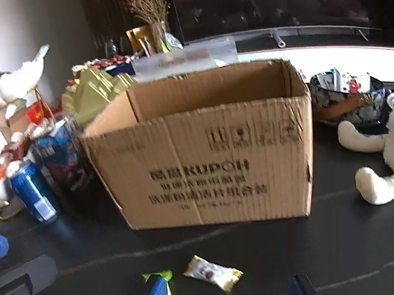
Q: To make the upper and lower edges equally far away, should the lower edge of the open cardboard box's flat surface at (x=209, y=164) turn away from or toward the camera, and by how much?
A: Turn it toward the camera by 38°
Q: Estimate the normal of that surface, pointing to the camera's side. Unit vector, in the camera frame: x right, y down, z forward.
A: (-0.14, 0.56, -0.82)
